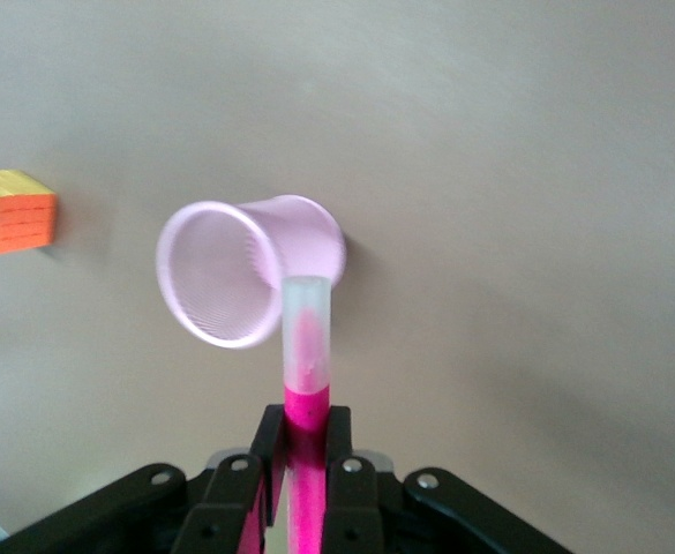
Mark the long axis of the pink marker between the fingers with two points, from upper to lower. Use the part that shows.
[305, 277] and [307, 553]
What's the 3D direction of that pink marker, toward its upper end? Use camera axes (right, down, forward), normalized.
(0.01, -0.97, -0.23)
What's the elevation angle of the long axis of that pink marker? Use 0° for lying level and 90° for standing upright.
2 degrees.
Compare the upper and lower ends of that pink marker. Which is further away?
Lower.
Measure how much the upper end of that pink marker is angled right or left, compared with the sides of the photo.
0 degrees.
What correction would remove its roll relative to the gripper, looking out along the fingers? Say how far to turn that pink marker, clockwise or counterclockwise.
Turn it counterclockwise by 2 degrees.
